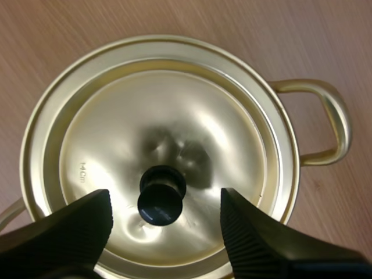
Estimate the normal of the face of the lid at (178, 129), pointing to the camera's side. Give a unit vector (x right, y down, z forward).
[-0.02, 0.17, -0.99]
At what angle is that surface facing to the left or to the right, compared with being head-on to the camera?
3° to the left.
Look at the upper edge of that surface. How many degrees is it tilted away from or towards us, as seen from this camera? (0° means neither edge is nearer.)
7° towards us.
